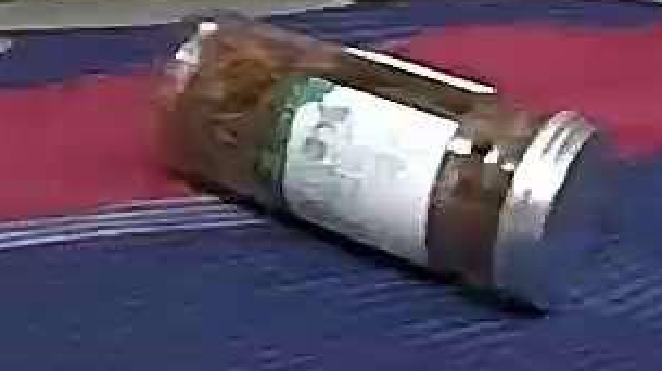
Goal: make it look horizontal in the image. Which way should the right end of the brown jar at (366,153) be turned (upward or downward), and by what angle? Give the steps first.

Ends: right (570,230); left (161,76)
Result: turn it up by 21°

